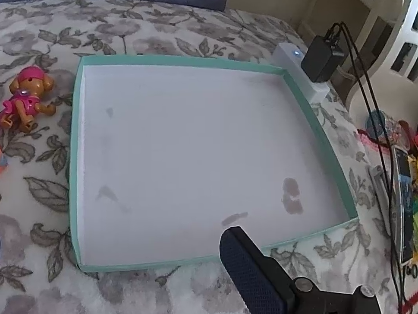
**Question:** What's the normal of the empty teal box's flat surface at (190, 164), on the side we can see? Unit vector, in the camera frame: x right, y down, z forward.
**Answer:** [0.32, -0.53, -0.78]

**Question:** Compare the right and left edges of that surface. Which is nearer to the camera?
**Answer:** Left

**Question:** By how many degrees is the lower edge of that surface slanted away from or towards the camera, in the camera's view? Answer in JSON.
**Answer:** {"direction": "towards", "degrees": 32}

